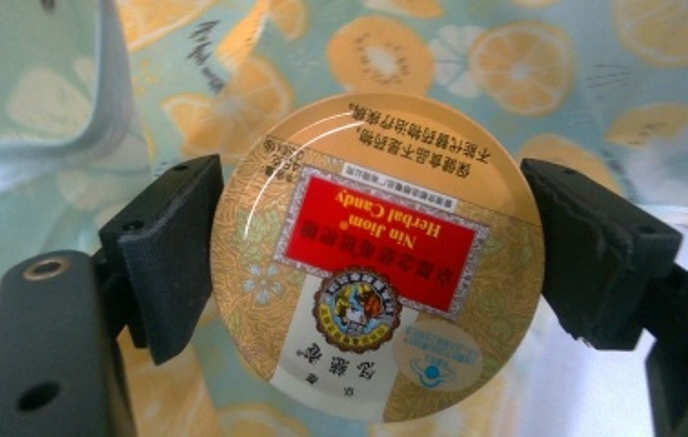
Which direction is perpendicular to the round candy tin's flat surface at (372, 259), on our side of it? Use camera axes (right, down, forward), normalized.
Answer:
(-0.02, 0.01, -1.00)
